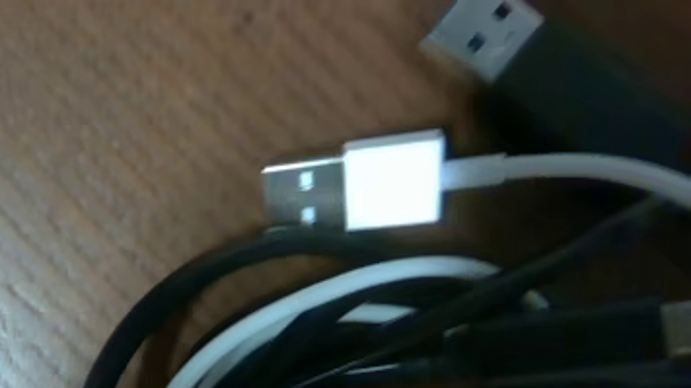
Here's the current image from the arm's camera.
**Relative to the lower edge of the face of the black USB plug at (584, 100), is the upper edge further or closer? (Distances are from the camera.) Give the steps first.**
Normal (right, down, forward): [0.22, -0.09, -0.97]
Result: further

